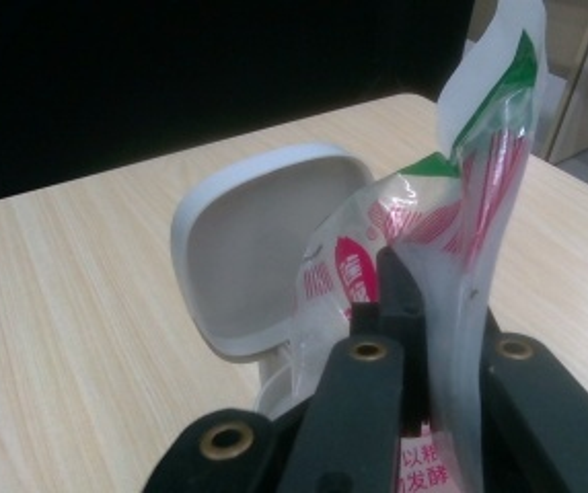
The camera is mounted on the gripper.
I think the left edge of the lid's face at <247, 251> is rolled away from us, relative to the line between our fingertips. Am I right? no
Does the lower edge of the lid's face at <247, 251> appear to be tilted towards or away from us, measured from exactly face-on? away from us
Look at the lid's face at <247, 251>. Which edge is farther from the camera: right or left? the right edge
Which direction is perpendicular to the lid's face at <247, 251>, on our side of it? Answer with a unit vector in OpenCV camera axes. [0.56, 0.49, -0.66]
